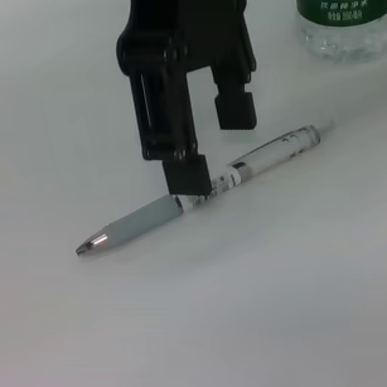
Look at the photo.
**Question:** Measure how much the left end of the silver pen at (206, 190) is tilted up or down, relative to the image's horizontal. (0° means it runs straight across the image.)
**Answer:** 27° down.

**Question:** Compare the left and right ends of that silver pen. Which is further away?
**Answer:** Right.

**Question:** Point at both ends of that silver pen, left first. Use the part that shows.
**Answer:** (78, 256) and (332, 126)

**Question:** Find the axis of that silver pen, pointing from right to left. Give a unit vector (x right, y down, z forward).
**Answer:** [-0.87, 0.44, -0.21]

